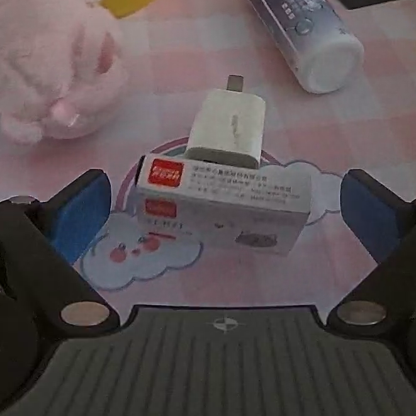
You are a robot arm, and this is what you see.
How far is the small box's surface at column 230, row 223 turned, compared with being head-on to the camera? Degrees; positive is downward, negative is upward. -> 59
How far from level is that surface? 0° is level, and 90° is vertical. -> 87°.
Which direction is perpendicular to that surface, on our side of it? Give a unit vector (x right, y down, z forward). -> x=-0.12, y=0.83, z=-0.54
